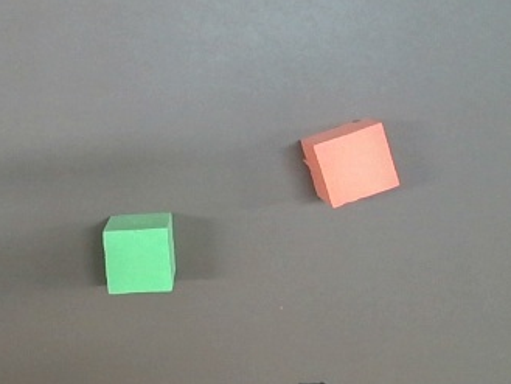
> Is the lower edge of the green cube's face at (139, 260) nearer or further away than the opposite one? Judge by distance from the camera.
further away
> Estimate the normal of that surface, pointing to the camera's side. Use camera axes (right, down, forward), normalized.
[0.12, 0.19, -0.98]
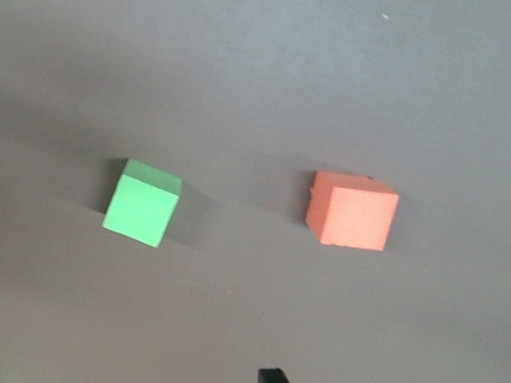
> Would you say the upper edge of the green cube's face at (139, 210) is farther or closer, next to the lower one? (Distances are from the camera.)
closer
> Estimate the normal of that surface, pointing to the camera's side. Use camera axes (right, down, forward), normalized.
[0.15, 0.32, -0.94]
